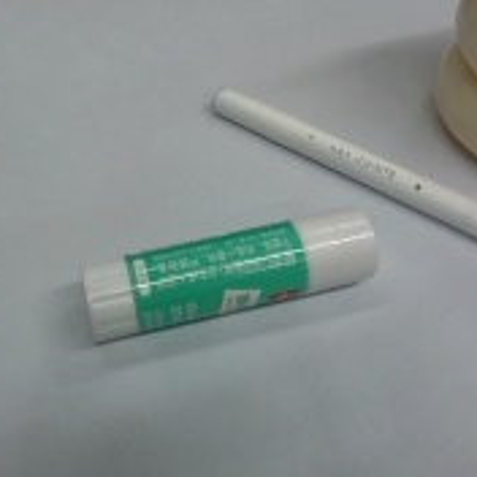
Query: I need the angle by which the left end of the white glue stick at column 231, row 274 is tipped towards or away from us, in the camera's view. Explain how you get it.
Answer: Ends: left column 87, row 306; right column 376, row 241
Axis, right to left (right, down, forward): [-0.95, 0.21, -0.23]
Result: 13° towards.
